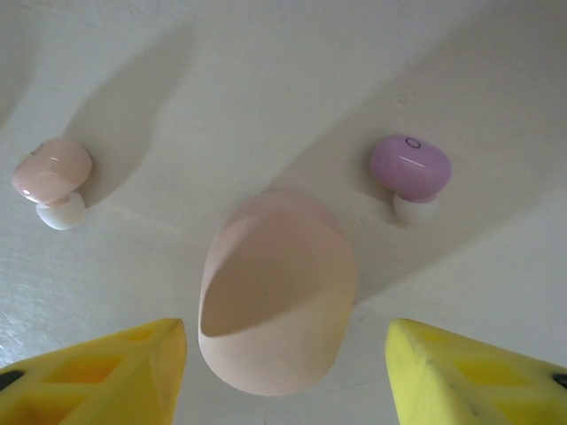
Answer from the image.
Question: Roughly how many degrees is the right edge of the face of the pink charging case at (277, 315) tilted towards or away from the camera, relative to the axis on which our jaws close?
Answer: Towards by 1°

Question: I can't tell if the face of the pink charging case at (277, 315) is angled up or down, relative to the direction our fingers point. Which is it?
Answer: Up

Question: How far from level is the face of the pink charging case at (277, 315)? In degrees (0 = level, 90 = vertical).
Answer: 2°

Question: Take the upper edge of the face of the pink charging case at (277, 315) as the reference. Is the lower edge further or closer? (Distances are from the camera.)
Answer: Further

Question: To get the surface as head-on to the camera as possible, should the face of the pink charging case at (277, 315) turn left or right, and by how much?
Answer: Turn it right by 3°

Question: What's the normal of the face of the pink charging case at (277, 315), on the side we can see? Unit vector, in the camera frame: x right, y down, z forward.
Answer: [-0.03, 0.31, -0.95]

